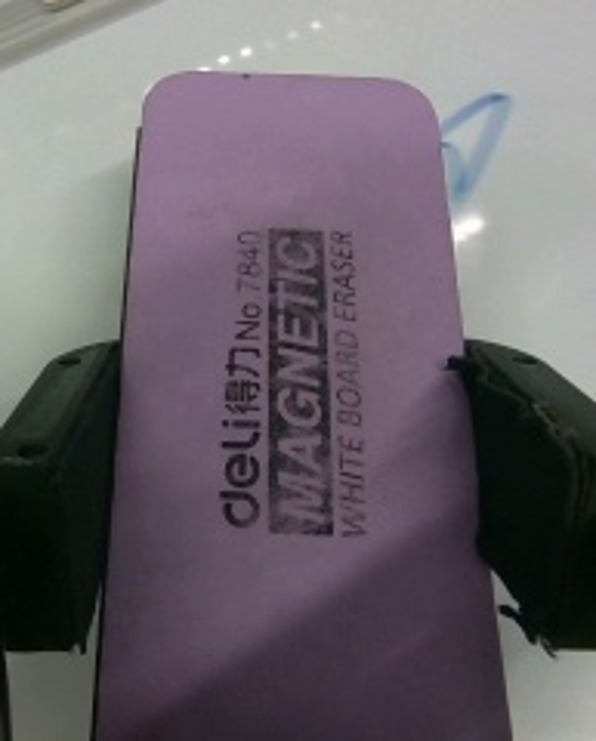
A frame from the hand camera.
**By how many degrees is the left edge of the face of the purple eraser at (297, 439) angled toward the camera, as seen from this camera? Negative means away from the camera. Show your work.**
Normal (right, down, forward): (0.13, -0.34, -0.93)
Result: 8

